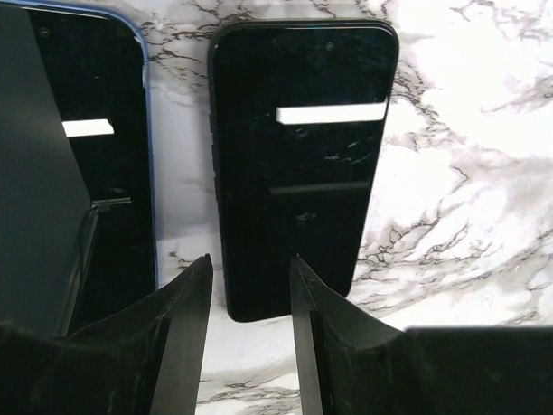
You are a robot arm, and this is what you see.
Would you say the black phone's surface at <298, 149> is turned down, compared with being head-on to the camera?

yes

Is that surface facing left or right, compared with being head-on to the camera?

right

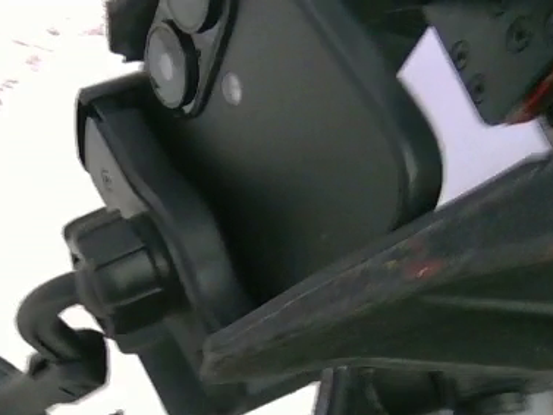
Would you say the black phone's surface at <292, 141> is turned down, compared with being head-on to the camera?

yes

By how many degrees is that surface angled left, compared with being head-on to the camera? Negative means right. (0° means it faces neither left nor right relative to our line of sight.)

50

